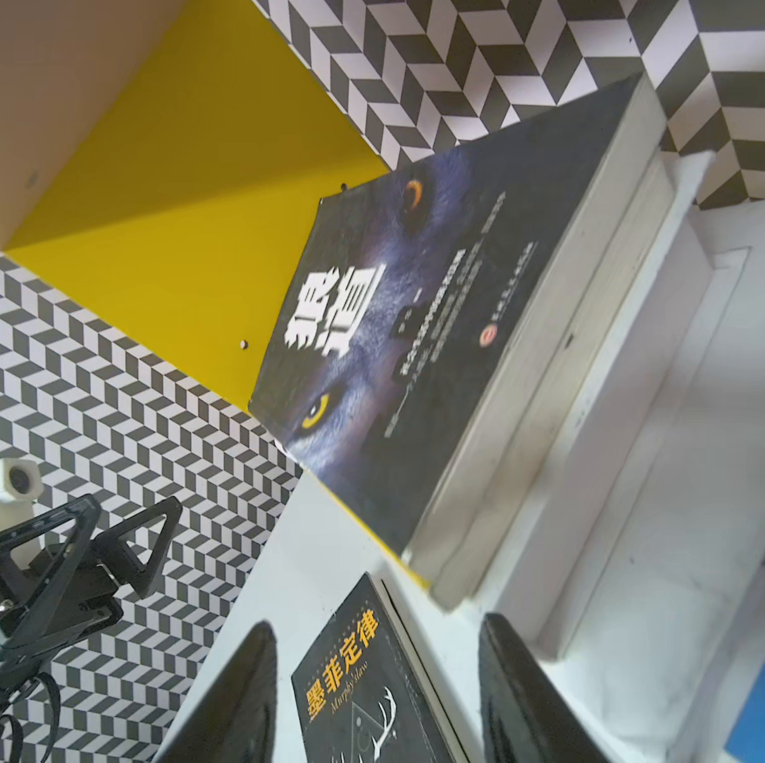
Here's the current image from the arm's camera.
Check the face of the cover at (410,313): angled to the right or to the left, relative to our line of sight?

to the left

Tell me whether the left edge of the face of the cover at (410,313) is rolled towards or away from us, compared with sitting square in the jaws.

away from us

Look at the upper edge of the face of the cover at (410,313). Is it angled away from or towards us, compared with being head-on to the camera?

away from us

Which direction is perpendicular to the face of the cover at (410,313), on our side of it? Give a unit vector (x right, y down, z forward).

[-0.71, -0.41, -0.57]

